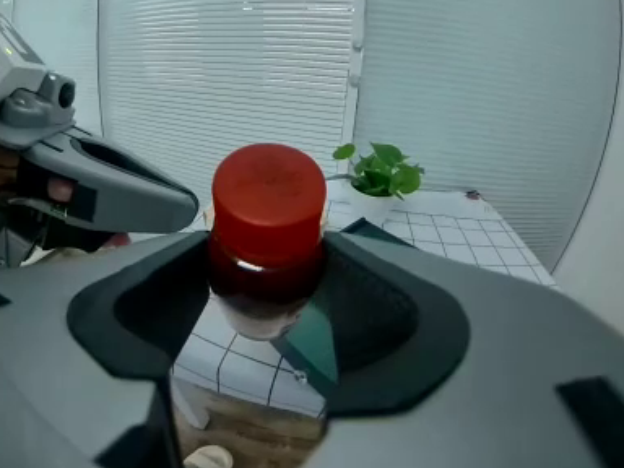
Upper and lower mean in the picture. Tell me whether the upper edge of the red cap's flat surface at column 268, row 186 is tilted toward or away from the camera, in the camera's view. away from the camera
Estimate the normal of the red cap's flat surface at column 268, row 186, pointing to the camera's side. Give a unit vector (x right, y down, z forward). x=0.19, y=-0.29, z=-0.94
